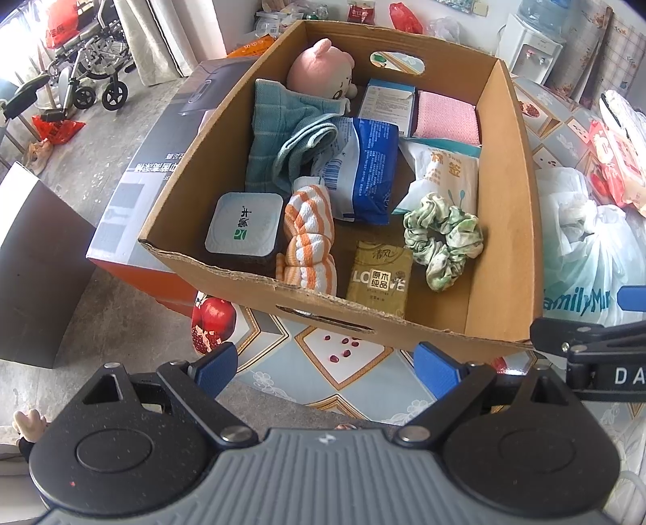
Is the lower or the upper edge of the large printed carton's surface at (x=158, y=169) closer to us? lower
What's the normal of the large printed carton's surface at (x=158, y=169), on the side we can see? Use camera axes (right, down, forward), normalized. (-0.02, -0.39, -0.92)
